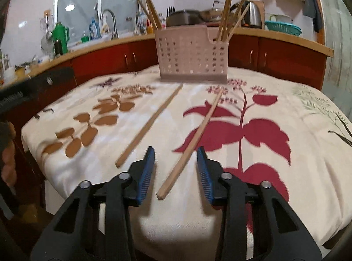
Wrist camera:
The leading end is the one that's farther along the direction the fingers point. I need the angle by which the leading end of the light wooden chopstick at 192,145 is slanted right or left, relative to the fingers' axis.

Right by 29°

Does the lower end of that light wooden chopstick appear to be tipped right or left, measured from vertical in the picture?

Left

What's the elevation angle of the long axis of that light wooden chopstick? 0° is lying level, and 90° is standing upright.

0°

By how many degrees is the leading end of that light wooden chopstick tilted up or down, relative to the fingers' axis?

Up by 20°

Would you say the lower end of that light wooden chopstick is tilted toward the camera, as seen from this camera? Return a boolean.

True

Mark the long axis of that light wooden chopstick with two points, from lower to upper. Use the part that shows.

158,199 and 222,88

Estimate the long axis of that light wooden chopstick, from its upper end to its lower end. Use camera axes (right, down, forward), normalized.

(-0.46, 0.58, -0.67)

